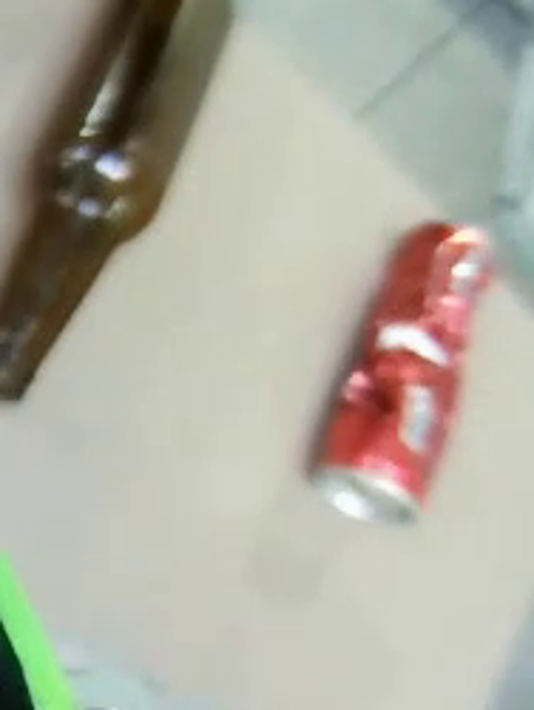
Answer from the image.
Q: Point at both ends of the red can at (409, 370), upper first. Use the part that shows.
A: (448, 218) and (359, 519)
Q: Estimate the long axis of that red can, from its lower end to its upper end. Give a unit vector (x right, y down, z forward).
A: x=0.34, y=-0.88, z=0.33
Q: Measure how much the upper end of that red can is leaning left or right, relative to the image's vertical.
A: Right by 17°.
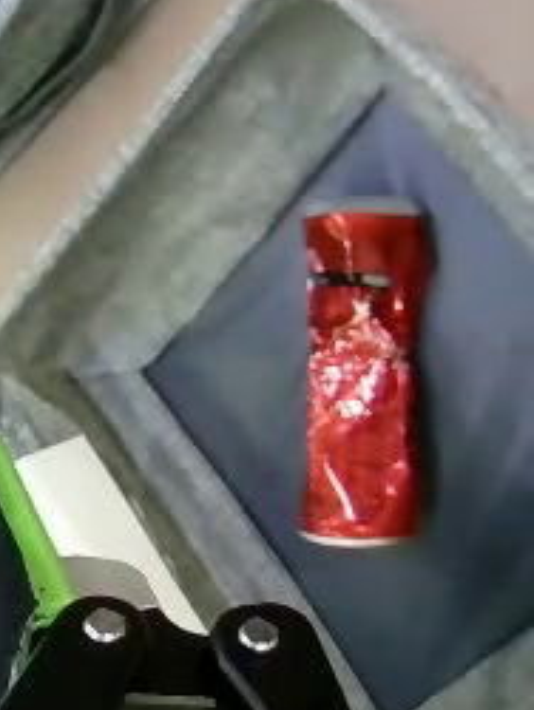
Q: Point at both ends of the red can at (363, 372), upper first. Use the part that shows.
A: (364, 200) and (349, 545)
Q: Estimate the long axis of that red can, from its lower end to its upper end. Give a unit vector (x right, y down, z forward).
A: x=0.02, y=-1.00, z=-0.03
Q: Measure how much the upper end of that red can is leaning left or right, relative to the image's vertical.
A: Right by 3°.
